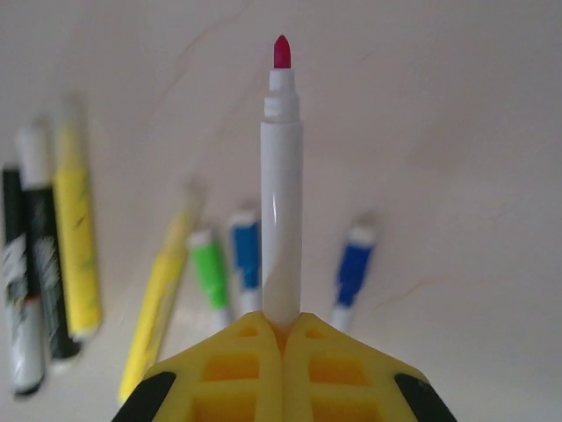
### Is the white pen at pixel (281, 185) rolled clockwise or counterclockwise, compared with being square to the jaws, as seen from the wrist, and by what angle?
0°

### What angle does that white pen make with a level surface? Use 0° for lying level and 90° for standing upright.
3°

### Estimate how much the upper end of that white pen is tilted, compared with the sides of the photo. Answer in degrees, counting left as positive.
0

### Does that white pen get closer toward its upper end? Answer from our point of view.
yes

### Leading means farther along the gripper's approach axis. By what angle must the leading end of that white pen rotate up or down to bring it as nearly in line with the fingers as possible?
turn it 75° down

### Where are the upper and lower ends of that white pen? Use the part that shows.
(281, 36) and (280, 326)

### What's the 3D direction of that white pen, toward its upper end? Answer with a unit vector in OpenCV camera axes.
(0.00, -0.98, -0.20)

